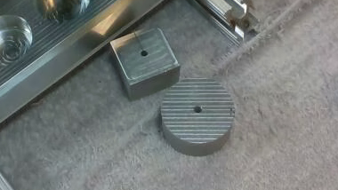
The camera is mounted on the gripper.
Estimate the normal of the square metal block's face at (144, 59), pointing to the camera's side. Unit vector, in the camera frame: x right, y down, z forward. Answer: x=-0.02, y=-0.41, z=-0.91
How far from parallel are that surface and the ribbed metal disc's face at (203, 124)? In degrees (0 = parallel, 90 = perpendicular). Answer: 1 deg.
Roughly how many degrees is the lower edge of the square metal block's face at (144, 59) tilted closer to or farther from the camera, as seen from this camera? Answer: Closer to the camera by 28 deg.
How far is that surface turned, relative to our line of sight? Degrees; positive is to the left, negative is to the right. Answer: 4
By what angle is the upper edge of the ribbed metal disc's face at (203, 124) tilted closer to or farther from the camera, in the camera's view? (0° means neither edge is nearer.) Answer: Farther from the camera by 21 deg.
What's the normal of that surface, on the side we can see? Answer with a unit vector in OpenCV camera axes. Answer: x=-0.03, y=-0.41, z=-0.91
